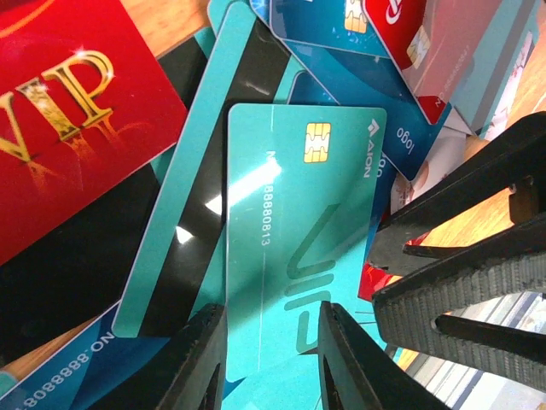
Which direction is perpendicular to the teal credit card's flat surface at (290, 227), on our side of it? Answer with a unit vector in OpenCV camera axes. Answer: [0.55, 0.31, -0.78]
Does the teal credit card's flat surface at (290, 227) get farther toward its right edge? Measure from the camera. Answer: Yep
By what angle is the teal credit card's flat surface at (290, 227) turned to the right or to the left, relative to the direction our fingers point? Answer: To the right by 34°
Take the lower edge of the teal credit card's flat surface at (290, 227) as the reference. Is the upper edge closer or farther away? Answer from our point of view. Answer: Closer
